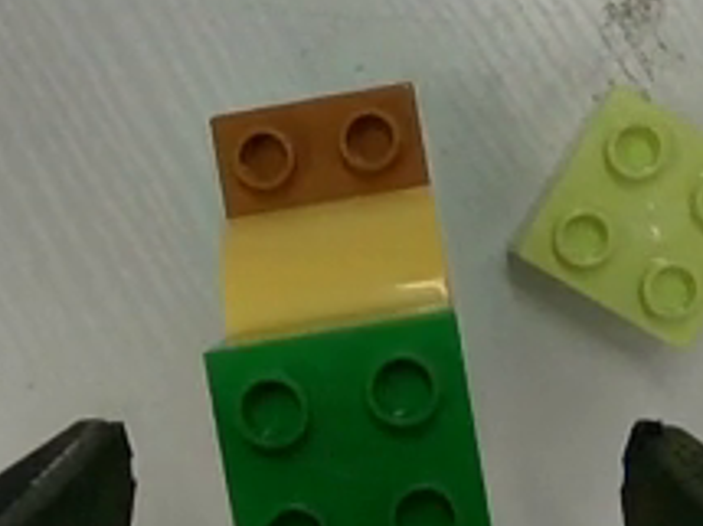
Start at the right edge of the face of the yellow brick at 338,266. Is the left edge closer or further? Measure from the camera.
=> Further
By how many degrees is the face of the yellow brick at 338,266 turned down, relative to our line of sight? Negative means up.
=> -49
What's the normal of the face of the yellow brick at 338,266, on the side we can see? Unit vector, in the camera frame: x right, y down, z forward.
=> [-0.18, -0.75, -0.64]
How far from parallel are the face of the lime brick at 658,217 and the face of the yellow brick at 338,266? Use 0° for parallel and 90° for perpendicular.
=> 51°
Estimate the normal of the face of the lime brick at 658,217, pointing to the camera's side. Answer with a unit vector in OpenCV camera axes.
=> [-0.05, 0.03, -1.00]
